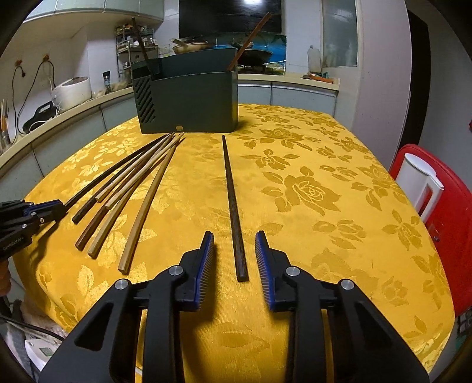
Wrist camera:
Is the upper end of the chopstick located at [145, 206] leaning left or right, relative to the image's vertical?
right
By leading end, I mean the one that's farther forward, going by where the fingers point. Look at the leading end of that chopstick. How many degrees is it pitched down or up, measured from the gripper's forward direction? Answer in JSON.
{"direction": "up", "degrees": 23}
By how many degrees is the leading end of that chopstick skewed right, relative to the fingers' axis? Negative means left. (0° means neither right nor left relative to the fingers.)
-4
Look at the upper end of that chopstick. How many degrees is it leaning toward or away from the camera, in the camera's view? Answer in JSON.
{"direction": "away", "degrees": 52}
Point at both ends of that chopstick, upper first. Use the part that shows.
[176, 142] and [122, 273]
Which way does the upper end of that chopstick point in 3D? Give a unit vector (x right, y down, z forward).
(-0.08, -0.60, 0.80)
